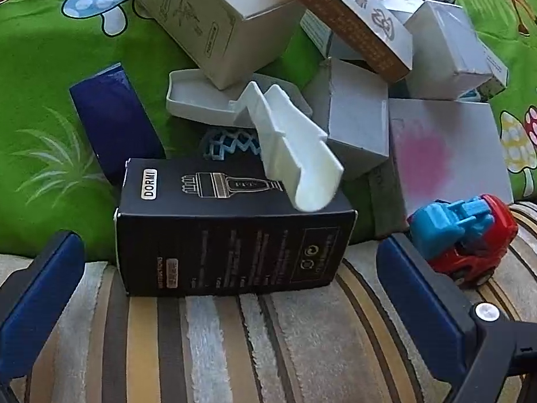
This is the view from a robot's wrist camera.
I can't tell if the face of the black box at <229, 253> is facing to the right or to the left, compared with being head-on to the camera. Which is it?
Right
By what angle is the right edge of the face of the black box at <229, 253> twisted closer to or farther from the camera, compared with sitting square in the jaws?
8 degrees farther
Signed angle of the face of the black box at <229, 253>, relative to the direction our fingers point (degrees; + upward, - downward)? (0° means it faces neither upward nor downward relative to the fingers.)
-3
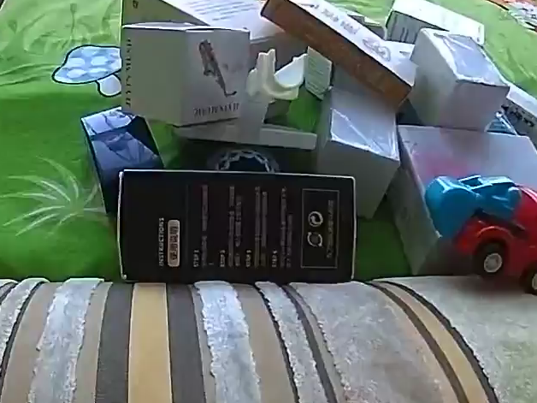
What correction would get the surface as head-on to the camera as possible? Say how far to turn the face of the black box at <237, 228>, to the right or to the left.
Turn it 8 degrees left
